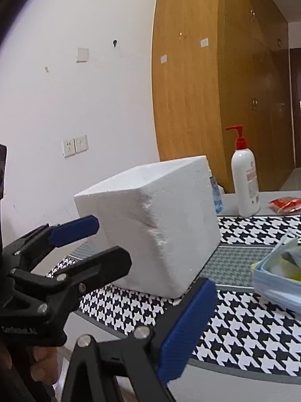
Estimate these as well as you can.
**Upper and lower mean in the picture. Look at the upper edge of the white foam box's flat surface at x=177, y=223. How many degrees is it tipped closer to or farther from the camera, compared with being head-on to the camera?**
1 degree farther.

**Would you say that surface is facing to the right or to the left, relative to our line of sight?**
Right.

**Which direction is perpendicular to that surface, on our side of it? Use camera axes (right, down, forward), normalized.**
[0.74, -0.04, -0.68]

